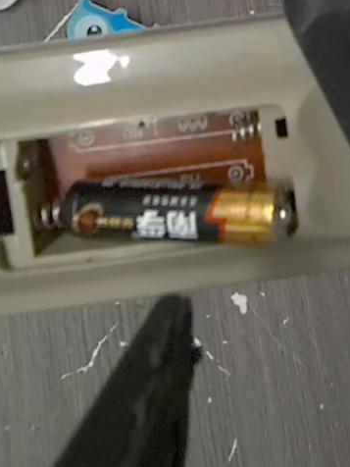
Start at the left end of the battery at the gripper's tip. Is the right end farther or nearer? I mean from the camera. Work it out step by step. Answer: Ends: right (296, 217); left (43, 207)
Axis, left to right (right, down, forward): [0.94, 0.07, -0.33]
Result: nearer
